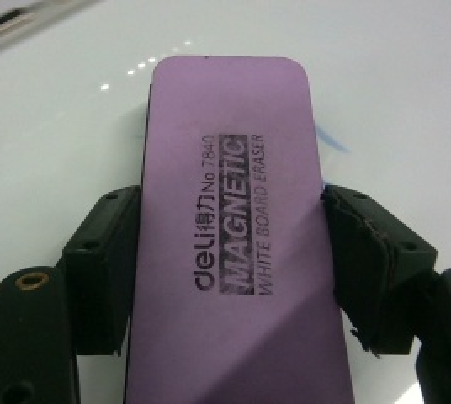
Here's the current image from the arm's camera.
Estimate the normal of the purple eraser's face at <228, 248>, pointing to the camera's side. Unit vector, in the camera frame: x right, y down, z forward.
[0.10, -0.38, -0.92]
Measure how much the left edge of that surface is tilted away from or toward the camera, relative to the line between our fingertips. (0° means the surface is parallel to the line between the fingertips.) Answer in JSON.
{"direction": "toward", "degrees": 2}
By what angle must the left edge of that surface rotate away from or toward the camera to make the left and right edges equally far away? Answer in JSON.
{"turn": "away", "degrees": 7}
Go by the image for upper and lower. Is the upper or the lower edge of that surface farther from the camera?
upper
